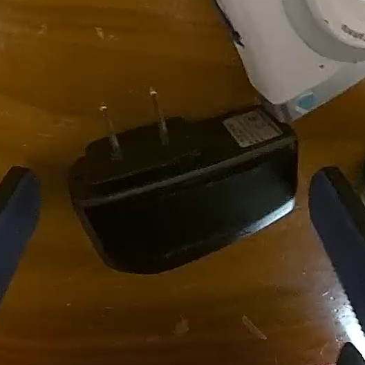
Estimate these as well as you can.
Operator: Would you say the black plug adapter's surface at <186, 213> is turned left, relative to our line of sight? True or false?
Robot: False.
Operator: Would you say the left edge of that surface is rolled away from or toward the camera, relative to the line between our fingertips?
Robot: Toward.
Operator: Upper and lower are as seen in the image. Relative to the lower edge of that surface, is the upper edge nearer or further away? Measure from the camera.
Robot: Nearer.
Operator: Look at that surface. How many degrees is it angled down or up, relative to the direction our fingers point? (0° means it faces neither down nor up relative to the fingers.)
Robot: Down by 1 degree.
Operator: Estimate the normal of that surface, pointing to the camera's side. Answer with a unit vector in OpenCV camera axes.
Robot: [0.28, 0.52, -0.80]
